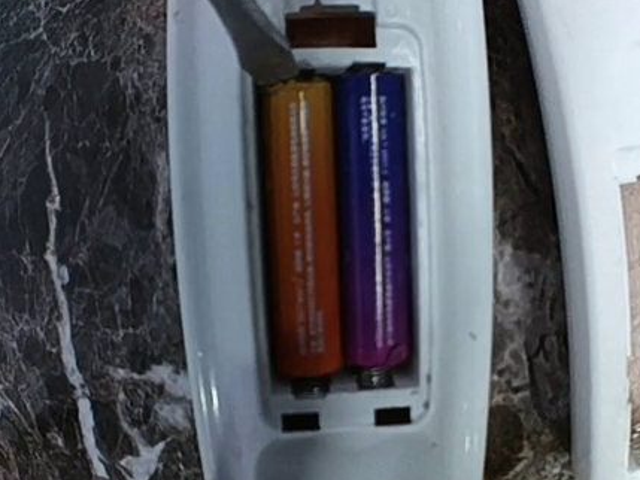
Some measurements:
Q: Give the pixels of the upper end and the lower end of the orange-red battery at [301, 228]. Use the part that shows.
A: [298, 80] and [307, 377]
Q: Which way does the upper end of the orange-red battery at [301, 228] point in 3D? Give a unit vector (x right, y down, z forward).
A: [-0.03, -0.99, -0.10]
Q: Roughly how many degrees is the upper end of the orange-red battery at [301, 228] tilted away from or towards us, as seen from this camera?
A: 5° towards
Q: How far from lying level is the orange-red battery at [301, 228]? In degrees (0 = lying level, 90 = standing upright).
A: 1°
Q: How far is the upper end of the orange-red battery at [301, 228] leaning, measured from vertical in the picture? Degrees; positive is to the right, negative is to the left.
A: -2
